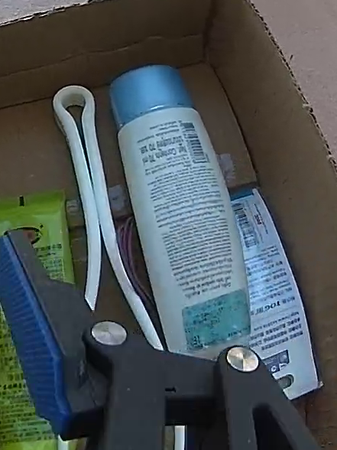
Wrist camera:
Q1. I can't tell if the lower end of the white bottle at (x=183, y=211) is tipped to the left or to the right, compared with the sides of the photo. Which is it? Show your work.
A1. Ends: lower (x=210, y=358); upper (x=138, y=68)
Result: Right

